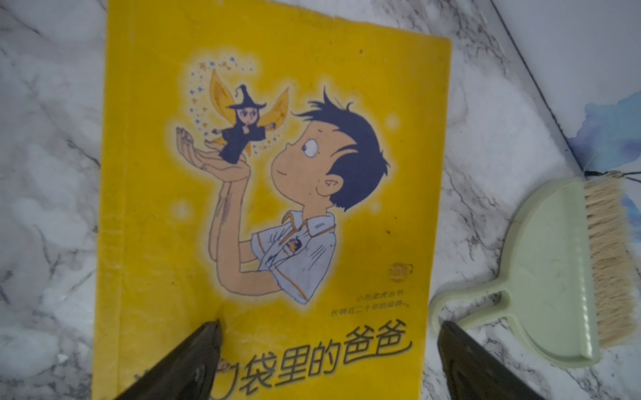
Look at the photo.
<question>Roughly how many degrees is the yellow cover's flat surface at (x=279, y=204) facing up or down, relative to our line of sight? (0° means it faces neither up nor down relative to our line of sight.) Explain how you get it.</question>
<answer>Normal (right, down, forward): (0.21, 0.04, -0.98)
Result: 3 deg down</answer>
